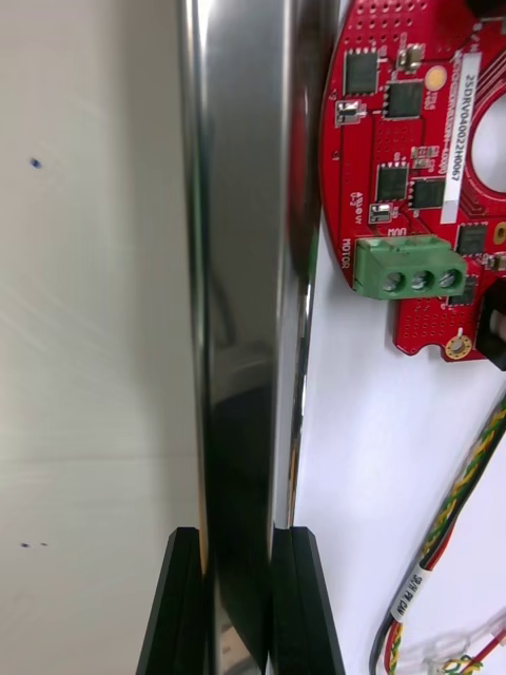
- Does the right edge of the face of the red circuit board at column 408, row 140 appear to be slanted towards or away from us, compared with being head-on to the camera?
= away
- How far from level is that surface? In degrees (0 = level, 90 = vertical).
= 1 deg
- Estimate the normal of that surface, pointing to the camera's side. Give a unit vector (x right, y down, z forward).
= [0.12, 0.39, -0.91]
